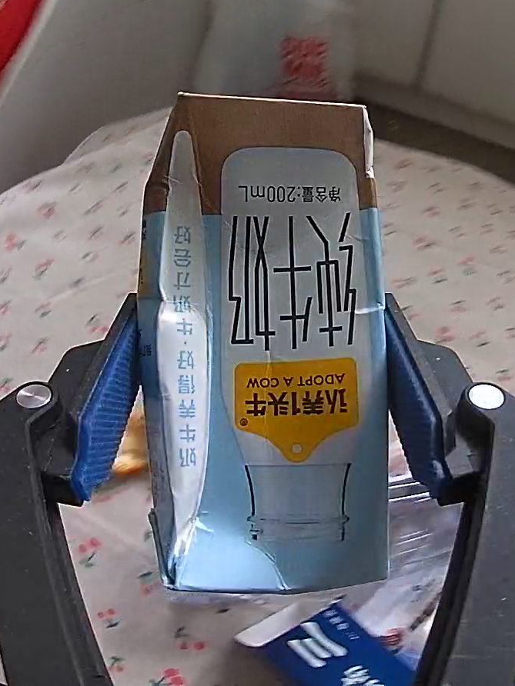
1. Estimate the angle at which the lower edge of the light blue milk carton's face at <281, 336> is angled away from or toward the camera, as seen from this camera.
1 deg away from the camera
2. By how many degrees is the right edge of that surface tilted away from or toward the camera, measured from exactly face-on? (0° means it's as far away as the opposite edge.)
5 deg away from the camera
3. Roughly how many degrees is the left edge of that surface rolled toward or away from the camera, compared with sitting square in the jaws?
3 deg toward the camera
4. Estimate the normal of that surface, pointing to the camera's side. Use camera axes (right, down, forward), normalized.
x=0.04, y=0.03, z=-1.00
